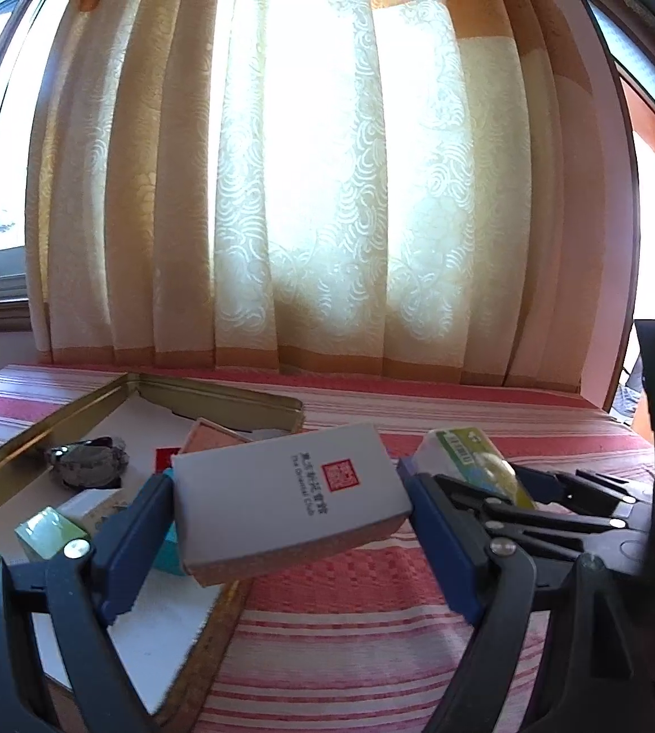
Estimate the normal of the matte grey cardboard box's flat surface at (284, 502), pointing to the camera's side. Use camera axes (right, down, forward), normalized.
(0.10, -0.70, -0.70)
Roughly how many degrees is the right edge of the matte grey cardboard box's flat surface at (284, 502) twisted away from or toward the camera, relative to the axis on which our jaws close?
0 degrees
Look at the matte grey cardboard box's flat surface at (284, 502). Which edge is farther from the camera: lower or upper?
upper
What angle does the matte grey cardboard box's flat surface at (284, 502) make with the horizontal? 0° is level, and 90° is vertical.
27 degrees
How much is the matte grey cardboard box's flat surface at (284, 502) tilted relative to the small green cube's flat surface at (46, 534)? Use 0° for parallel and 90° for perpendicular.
29 degrees
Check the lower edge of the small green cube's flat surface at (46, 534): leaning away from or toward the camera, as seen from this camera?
toward
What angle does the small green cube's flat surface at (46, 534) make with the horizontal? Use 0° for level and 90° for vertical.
4 degrees
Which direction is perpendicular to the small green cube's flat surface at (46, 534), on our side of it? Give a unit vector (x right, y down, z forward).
(0.18, -0.95, -0.27)
